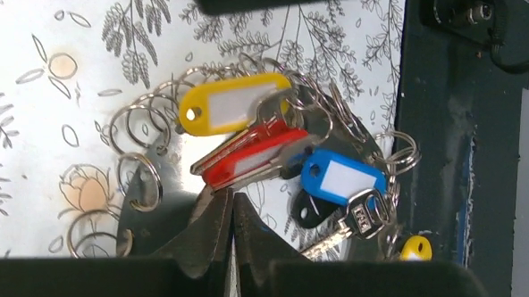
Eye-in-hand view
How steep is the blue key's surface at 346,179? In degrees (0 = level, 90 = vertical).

10°

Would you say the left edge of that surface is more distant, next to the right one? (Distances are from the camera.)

no

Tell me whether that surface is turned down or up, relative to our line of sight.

down

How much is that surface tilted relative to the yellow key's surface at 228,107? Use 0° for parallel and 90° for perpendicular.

16°

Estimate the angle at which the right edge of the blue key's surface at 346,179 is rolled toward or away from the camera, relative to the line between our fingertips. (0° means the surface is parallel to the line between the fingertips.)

23° away

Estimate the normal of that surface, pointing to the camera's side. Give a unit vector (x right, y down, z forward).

(0.46, 0.12, -0.88)

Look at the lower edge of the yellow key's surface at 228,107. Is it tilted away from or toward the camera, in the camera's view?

away

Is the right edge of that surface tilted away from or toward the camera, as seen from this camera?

away

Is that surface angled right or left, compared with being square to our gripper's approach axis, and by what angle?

25° right

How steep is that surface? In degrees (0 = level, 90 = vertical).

25°

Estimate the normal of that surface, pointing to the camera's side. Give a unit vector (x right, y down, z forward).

(0.46, 0.39, -0.80)

